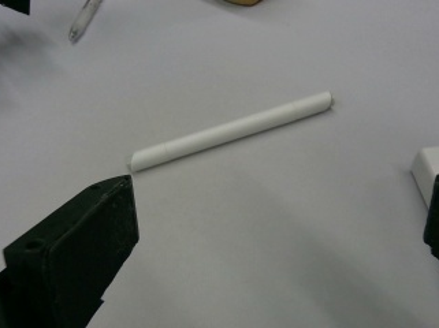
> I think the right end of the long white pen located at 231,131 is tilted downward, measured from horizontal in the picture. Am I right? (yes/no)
no
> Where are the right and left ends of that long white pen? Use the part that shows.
332,99 and 128,164
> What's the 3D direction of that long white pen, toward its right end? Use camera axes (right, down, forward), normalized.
[0.95, -0.31, -0.04]
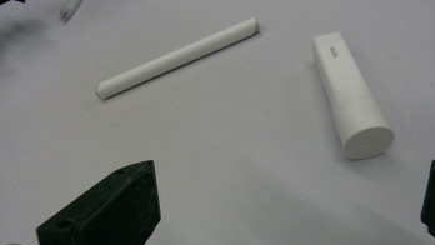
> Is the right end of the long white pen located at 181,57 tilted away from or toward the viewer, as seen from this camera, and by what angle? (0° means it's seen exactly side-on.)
toward by 6 degrees
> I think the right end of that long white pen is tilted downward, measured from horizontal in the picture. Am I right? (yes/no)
no
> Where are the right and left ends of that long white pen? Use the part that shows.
259,24 and 97,93
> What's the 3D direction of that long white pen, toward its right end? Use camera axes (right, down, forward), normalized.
[0.91, -0.41, -0.07]
